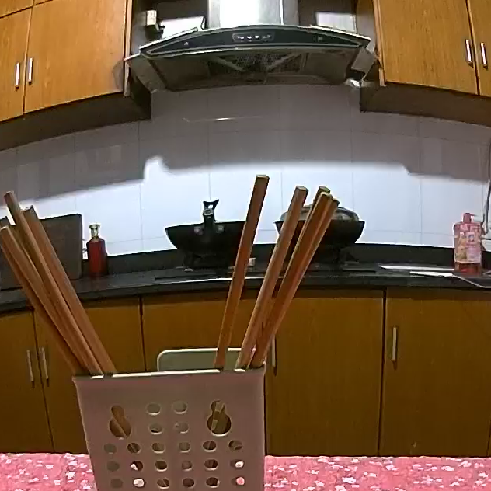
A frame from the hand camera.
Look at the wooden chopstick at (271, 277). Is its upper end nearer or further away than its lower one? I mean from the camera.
Nearer
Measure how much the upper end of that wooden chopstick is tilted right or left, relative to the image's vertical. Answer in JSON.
{"direction": "right", "degrees": 19}
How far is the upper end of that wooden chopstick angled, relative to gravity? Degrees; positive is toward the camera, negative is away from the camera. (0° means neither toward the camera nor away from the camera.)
16
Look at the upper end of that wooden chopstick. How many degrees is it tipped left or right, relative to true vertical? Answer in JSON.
{"direction": "right", "degrees": 20}
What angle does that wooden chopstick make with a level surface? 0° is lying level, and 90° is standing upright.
65 degrees
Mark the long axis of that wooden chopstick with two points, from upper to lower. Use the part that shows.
(304, 186) and (240, 368)
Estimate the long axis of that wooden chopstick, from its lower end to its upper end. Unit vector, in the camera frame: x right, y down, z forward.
[0.28, -0.92, -0.27]
